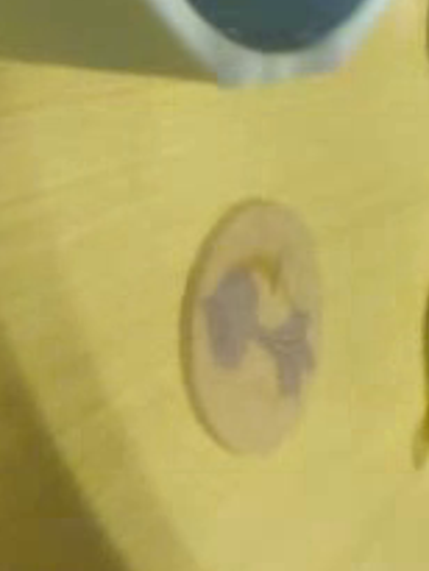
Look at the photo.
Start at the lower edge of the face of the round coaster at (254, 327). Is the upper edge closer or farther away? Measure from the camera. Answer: Closer.
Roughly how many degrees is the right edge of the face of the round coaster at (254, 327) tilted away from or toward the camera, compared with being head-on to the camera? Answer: Away by 61 degrees.
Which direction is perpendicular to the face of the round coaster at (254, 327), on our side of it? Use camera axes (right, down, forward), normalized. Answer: [0.84, 0.09, -0.53]
